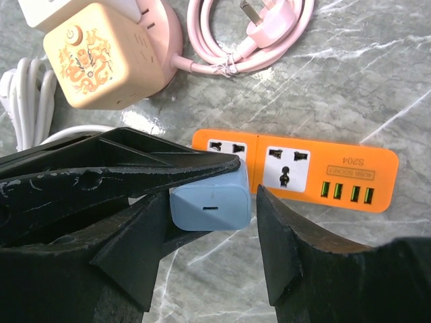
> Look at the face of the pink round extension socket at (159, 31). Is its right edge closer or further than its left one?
Closer.
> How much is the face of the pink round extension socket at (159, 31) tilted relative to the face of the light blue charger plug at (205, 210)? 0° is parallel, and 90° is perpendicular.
15 degrees.
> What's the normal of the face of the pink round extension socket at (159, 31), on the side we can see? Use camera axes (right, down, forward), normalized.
[-0.25, 0.14, -0.96]
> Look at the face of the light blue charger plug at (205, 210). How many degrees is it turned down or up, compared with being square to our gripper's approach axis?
34 degrees up.
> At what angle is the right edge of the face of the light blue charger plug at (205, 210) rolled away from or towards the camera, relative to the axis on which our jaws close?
0 degrees.
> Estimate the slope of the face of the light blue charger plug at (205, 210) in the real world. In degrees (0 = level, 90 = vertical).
16 degrees.
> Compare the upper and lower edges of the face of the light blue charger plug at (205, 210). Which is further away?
The lower edge.
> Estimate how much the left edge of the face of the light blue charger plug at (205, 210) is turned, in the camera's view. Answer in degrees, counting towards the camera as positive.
-5
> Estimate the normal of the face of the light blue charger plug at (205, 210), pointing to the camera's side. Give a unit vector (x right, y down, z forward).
[-0.04, 0.28, -0.96]
